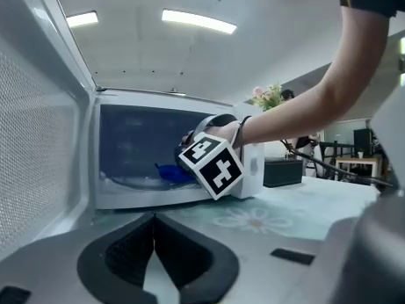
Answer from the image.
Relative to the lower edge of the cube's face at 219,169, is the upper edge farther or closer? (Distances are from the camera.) Closer
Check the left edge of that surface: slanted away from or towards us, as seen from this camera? Towards
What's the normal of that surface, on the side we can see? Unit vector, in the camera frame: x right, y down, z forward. [0.38, 0.14, -0.92]
